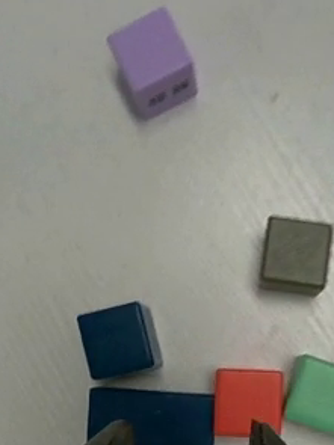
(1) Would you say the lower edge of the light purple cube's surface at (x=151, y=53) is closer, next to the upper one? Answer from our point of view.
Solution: Yes.
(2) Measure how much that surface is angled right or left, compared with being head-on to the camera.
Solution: 9° left.
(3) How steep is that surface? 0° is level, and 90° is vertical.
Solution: 1°.
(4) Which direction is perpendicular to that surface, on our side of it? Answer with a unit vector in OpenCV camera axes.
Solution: x=-0.12, y=-0.25, z=-0.96
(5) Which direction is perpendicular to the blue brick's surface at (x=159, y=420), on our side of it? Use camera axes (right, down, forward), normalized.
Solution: x=-0.14, y=-0.22, z=-0.97
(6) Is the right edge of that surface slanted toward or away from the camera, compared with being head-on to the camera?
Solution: Toward.
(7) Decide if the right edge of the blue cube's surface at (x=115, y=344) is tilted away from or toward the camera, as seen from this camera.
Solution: Toward.
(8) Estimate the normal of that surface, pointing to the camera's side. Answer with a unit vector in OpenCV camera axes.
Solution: x=-0.14, y=-0.21, z=-0.97
